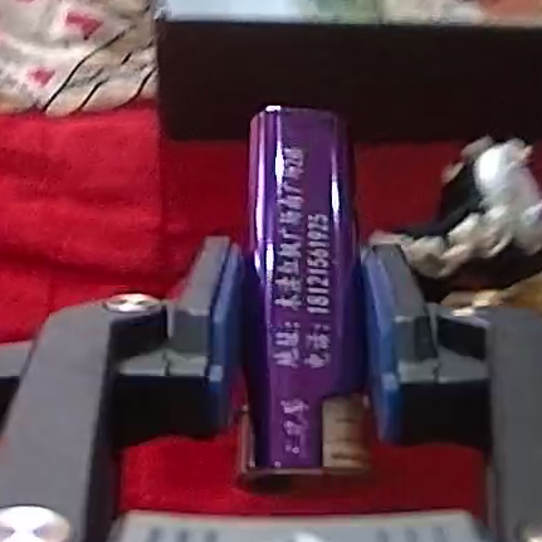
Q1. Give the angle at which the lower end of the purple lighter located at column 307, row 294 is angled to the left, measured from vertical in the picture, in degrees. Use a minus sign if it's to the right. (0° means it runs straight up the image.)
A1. -1

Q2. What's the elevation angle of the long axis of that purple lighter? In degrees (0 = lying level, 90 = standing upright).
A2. 6°

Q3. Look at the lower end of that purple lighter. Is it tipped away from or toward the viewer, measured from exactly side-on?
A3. toward the viewer

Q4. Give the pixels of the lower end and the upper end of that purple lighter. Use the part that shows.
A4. column 311, row 480 and column 304, row 107

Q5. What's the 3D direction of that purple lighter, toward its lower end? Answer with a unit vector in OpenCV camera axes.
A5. x=-0.01, y=0.87, z=-0.49

